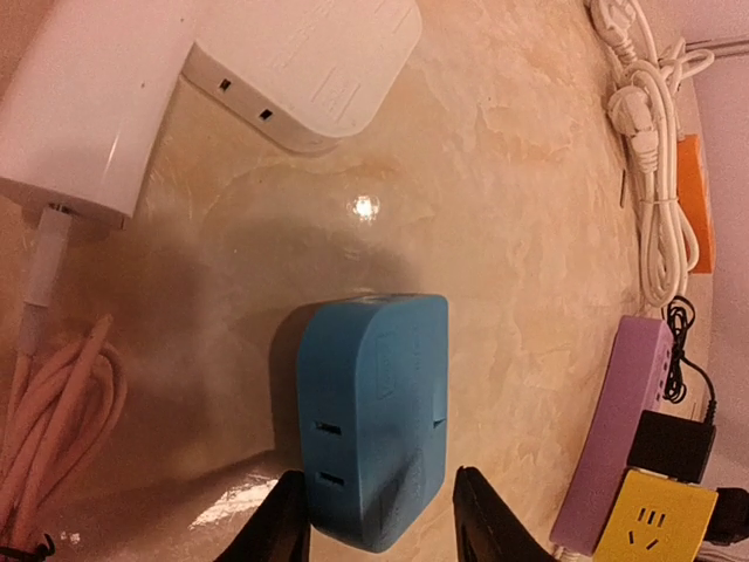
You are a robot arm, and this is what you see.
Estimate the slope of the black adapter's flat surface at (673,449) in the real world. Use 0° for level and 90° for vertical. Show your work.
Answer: Normal (right, down, forward): [-0.71, -0.43, -0.55]
Up: [0.58, 0.03, -0.81]
Result: 89 degrees
